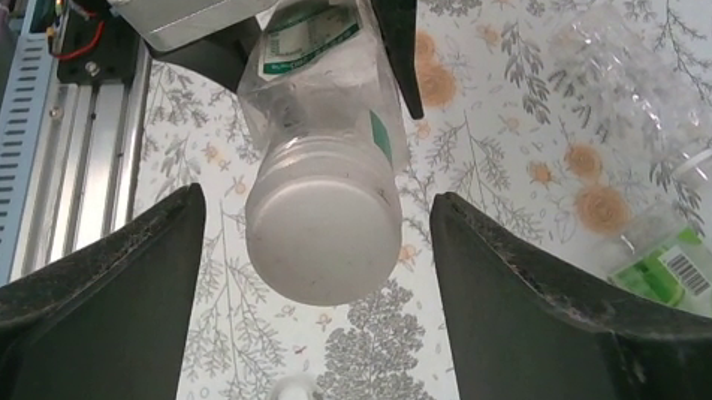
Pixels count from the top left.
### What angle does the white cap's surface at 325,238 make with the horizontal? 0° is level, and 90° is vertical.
48 degrees

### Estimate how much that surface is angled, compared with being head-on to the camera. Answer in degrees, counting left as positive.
-3

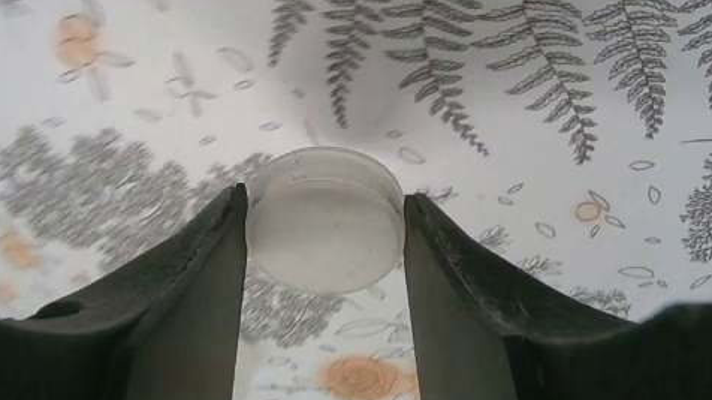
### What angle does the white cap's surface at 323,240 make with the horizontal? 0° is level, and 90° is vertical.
5 degrees

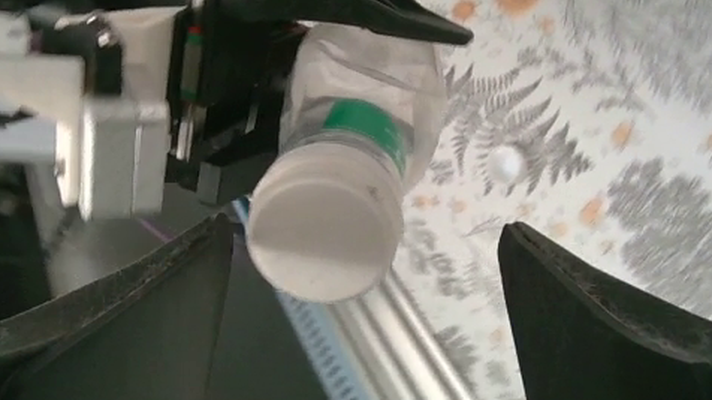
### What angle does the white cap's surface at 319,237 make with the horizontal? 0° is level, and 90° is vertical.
47 degrees

